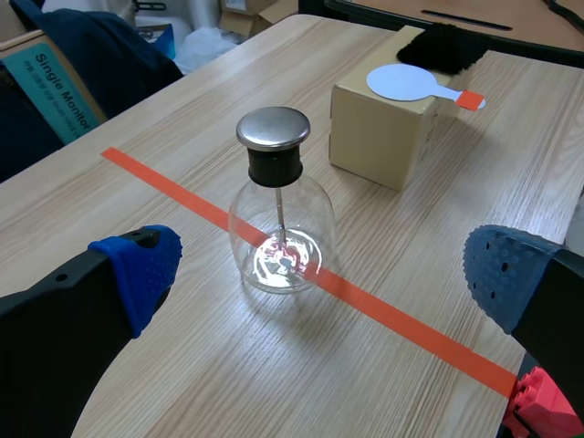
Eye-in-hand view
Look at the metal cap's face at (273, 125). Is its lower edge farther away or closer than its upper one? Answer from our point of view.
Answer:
closer
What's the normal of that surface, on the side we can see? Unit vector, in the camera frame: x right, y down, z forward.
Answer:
[-0.03, -0.65, -0.76]
